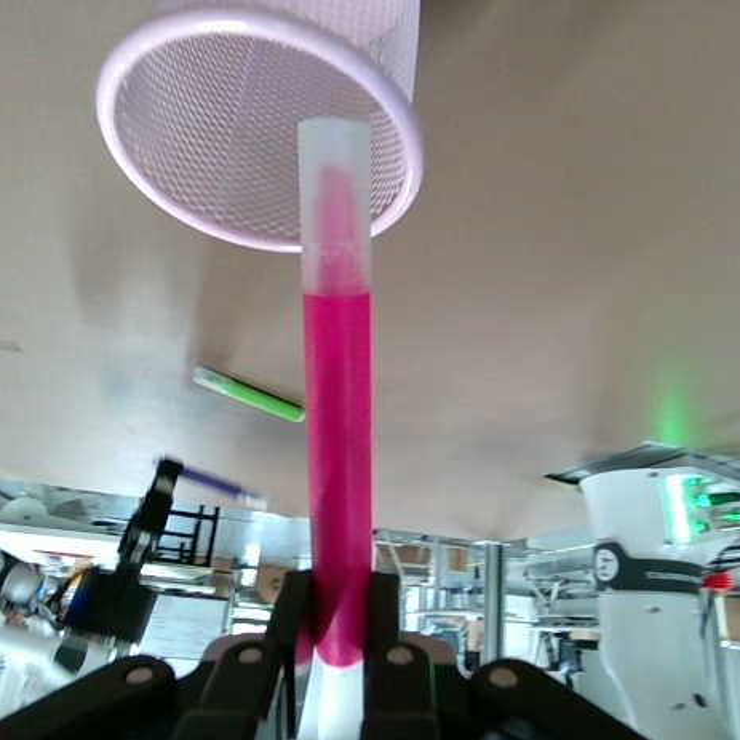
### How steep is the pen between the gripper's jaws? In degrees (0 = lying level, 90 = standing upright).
52 degrees

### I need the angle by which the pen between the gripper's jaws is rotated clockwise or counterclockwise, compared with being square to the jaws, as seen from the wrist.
0 degrees

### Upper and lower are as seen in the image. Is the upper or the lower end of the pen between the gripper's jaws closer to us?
the upper end

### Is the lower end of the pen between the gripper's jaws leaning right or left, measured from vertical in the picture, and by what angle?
right by 2 degrees

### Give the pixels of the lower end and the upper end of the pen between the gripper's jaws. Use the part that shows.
<346, 668> and <331, 117>

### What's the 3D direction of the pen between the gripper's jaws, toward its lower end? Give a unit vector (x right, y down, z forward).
x=0.01, y=0.97, z=0.23

